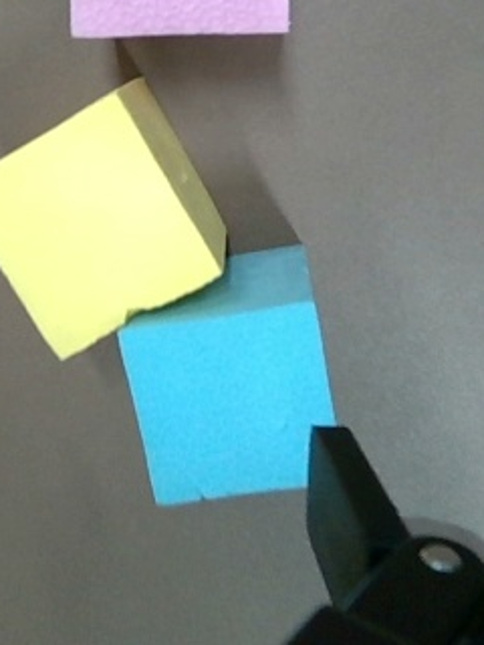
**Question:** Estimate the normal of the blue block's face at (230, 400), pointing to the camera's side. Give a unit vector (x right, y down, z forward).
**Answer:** x=-0.01, y=0.35, z=-0.94

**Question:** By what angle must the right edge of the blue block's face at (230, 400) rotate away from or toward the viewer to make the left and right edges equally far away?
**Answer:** turn it away from the viewer by 2 degrees

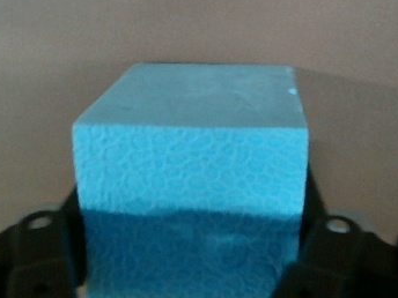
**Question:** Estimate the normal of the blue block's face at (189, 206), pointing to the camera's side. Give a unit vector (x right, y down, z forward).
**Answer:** x=-0.10, y=0.47, z=-0.88

